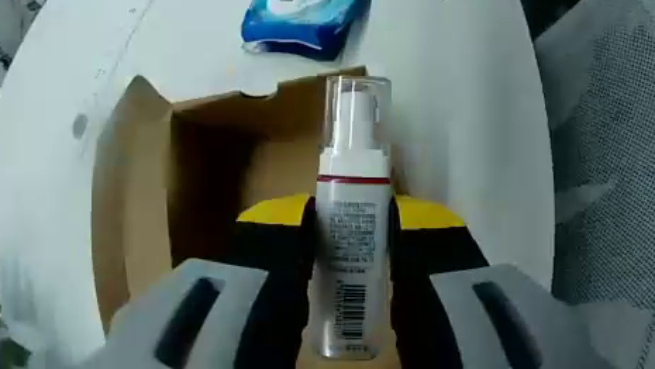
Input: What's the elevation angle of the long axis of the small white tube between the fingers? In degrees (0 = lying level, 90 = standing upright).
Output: 4°
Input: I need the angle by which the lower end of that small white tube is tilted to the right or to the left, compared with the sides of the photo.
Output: 0°
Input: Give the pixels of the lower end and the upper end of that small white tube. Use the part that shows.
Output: column 352, row 358 and column 353, row 76
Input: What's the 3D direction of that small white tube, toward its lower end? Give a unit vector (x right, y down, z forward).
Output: (-0.03, 0.99, -0.10)
